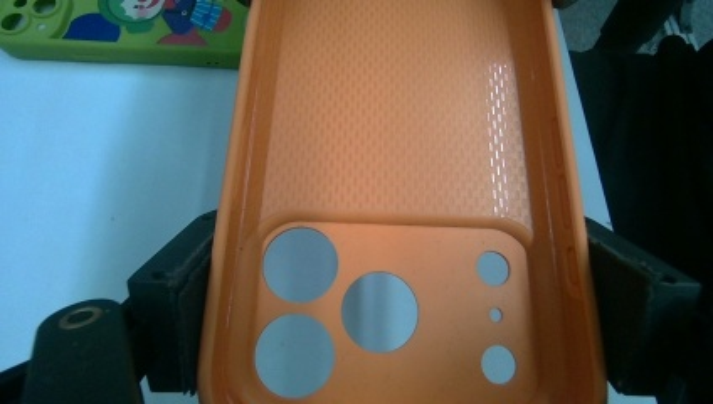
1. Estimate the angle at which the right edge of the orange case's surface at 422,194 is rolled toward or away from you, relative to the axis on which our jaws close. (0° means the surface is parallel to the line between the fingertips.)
away by 2 degrees
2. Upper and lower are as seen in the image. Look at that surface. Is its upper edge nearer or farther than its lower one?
farther
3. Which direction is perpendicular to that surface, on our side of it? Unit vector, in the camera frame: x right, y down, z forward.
[0.04, -0.30, -0.95]
